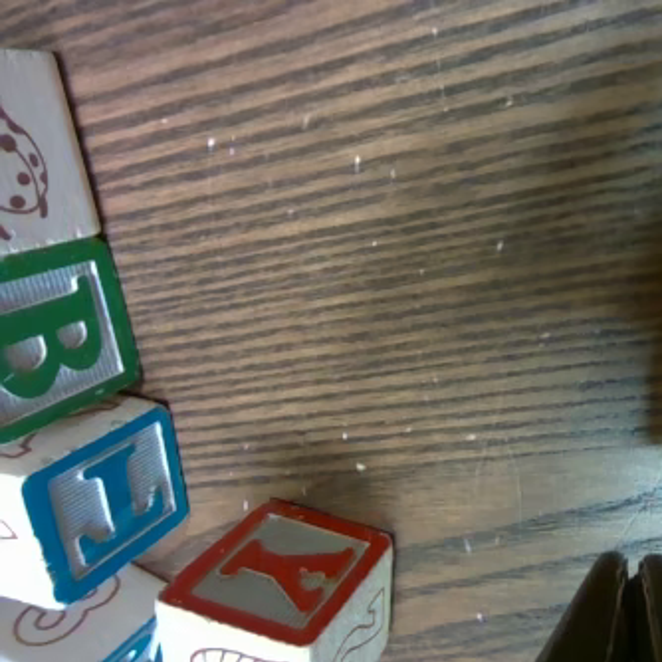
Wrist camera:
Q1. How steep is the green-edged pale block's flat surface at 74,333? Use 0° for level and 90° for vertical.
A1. 89 degrees

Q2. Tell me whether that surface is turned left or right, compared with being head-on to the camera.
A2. right

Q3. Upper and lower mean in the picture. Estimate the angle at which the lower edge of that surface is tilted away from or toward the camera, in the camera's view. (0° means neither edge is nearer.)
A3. away by 10 degrees

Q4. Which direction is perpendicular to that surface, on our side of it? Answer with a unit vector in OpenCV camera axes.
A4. [0.83, 0.13, -0.55]

